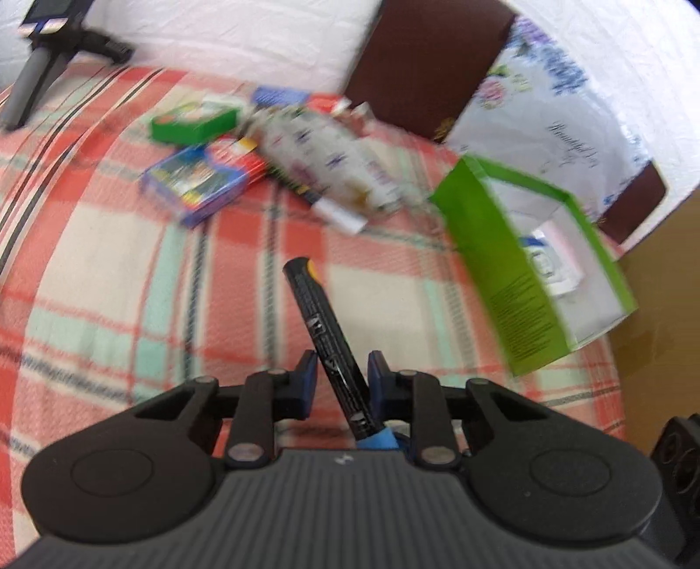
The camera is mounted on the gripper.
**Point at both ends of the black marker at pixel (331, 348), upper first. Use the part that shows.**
(293, 258) and (371, 436)

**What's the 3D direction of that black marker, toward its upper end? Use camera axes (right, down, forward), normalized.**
x=-0.41, y=-0.86, z=0.31

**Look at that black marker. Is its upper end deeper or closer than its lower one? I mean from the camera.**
Deeper.

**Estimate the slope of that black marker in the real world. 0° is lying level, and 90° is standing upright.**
3 degrees.

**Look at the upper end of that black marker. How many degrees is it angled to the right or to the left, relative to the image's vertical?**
24 degrees left.

